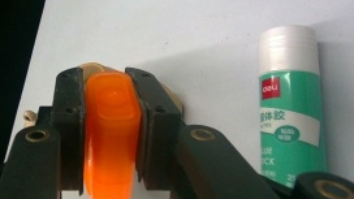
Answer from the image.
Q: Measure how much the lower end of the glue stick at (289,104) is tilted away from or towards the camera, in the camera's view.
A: 14 degrees towards the camera
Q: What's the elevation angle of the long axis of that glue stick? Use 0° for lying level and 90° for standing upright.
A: 1 degree
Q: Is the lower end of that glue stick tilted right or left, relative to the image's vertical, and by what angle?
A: 4 degrees right
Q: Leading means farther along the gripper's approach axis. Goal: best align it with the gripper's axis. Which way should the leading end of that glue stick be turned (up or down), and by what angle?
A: turn it 57 degrees down
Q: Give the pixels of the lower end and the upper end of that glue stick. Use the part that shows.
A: (295,187) and (283,26)
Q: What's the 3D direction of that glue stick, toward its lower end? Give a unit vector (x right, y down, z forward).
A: x=-0.05, y=0.97, z=-0.23
